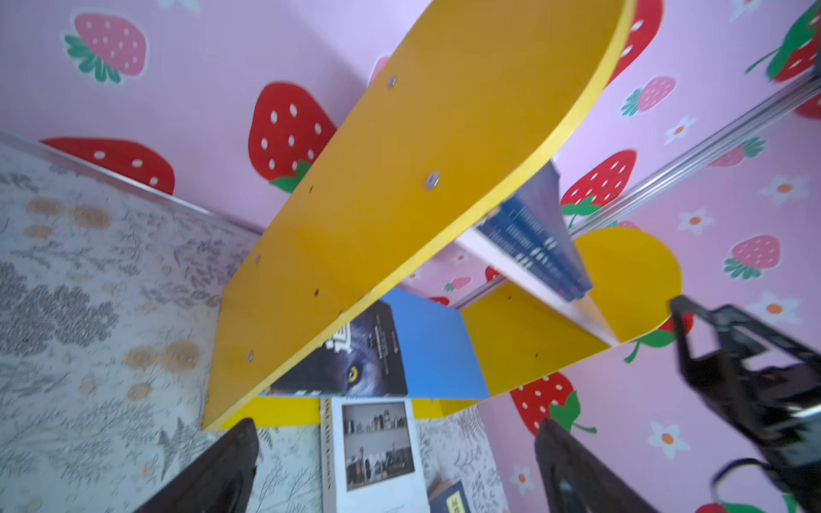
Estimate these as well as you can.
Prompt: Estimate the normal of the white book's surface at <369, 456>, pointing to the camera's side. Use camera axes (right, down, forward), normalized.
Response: (0.71, -0.49, -0.51)

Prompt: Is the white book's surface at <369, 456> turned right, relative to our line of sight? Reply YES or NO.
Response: YES

